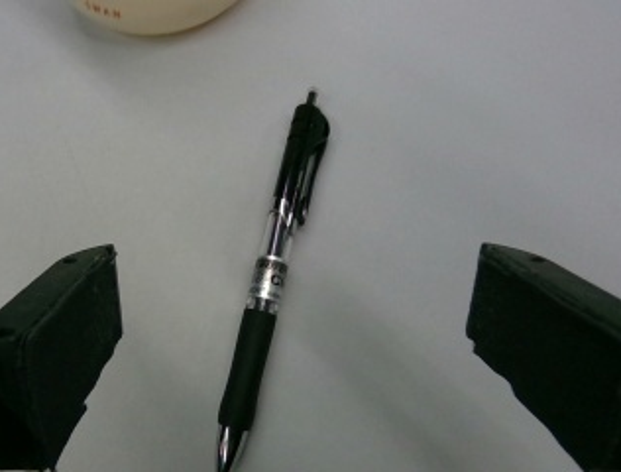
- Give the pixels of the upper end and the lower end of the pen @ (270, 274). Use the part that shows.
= (318, 91) and (219, 471)
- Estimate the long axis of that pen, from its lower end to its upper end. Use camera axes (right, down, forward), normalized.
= [0.21, -0.91, 0.36]
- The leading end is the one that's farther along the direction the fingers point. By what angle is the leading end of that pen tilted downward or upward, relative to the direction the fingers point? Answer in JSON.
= {"direction": "up", "degrees": 52}
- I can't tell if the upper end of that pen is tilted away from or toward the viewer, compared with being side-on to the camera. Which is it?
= Away
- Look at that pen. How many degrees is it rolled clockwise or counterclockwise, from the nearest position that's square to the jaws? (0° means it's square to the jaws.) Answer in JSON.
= {"direction": "CW", "degrees": 18}
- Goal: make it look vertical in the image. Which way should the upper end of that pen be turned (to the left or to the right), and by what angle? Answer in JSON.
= {"turn": "left", "degrees": 14}
